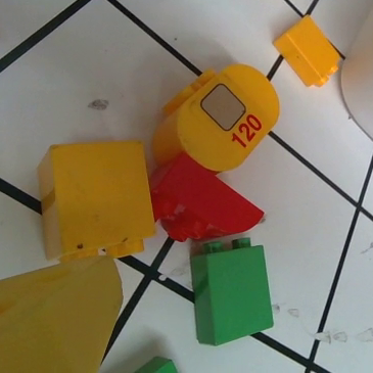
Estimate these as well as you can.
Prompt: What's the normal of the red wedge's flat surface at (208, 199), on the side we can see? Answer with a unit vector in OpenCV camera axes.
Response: (0.38, -0.17, -0.91)

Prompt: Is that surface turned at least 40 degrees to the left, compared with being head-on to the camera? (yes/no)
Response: No.

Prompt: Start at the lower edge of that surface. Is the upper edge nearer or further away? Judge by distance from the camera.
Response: Further away.

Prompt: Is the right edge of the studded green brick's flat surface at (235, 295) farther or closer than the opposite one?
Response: Farther.

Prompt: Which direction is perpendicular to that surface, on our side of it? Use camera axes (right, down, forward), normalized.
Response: (0.42, -0.22, -0.88)

